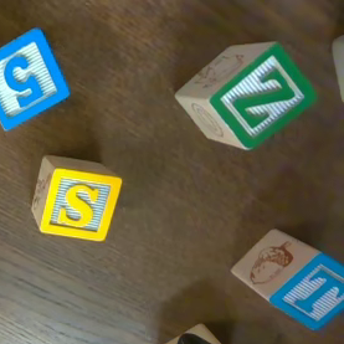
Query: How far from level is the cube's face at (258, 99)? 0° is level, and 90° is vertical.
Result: 2 degrees
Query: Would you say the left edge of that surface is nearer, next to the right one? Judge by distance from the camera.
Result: yep
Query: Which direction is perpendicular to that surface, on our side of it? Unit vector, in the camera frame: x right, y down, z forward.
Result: x=0.38, y=0.23, z=-0.90
